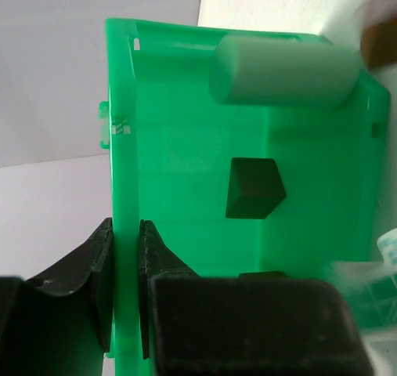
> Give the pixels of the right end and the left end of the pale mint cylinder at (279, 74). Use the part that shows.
(359, 75) and (211, 73)
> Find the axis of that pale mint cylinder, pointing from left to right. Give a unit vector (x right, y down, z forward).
(0.98, 0.00, 0.21)
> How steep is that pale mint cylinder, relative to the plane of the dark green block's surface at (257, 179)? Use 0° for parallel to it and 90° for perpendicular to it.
3°
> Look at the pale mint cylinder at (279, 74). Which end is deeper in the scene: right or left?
Right
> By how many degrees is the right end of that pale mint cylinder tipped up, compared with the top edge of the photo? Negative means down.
-1
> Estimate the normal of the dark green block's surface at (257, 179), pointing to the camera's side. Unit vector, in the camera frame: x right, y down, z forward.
(0.13, -0.52, -0.84)
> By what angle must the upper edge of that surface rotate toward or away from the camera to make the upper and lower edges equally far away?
Turn it toward the camera by 35°
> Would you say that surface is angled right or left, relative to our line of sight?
Right
